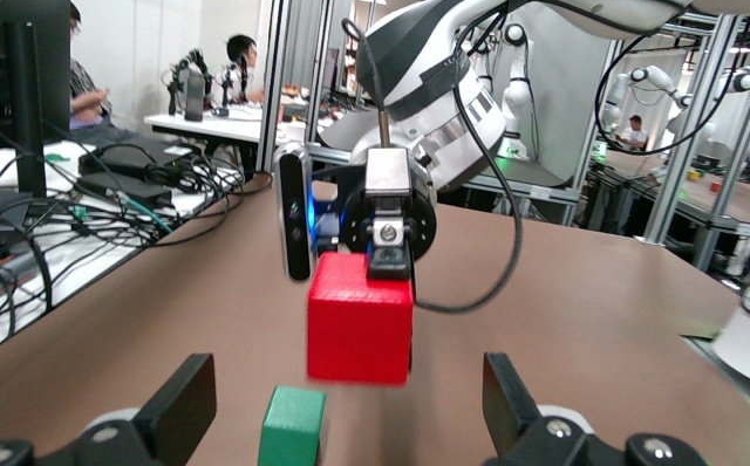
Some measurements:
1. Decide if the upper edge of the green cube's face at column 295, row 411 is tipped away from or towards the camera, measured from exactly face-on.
Away from the camera
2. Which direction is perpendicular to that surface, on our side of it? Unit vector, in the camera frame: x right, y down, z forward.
(0.17, -0.92, -0.34)
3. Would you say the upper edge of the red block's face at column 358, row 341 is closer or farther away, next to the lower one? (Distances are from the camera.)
Closer
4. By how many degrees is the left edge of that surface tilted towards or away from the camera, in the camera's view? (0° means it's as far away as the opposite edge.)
7° away from the camera
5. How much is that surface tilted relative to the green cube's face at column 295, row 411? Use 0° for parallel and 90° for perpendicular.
88°
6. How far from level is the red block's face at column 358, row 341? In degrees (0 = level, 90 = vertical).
89°
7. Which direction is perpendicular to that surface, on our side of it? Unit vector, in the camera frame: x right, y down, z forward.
(-0.07, 0.30, -0.95)
